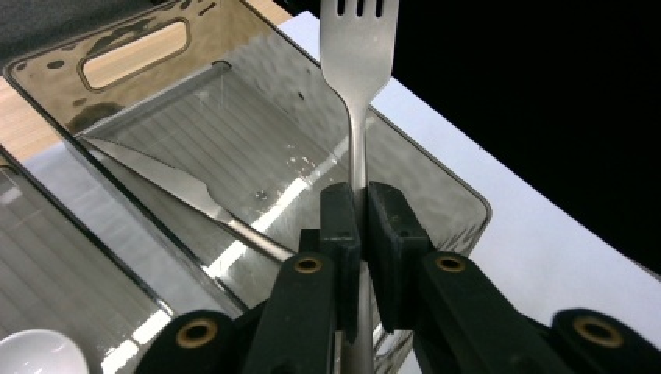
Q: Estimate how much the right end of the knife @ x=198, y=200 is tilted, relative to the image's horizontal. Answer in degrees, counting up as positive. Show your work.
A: Ends: right x=288, y=260; left x=90, y=127
Result: -34
